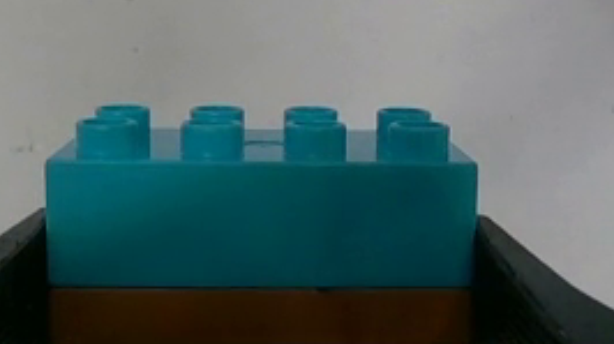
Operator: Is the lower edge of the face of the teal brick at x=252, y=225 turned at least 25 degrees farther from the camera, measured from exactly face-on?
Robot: No.
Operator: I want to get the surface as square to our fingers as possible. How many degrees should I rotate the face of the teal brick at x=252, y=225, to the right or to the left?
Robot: Turn it 4 degrees to the left.
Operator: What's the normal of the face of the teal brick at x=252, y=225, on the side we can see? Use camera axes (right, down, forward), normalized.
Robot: x=0.04, y=0.17, z=-0.98
